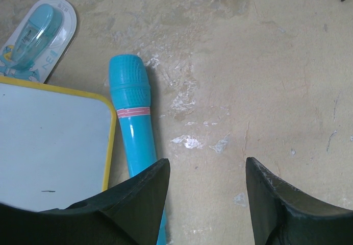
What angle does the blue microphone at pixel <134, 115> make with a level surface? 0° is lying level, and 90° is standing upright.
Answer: 6 degrees
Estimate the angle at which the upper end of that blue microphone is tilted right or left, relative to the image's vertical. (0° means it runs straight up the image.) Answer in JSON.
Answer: {"direction": "left", "degrees": 10}
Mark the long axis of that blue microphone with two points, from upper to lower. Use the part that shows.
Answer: <123, 54> and <144, 174>
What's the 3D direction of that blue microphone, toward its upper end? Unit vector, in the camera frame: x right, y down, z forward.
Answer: [-0.16, -0.99, -0.03]
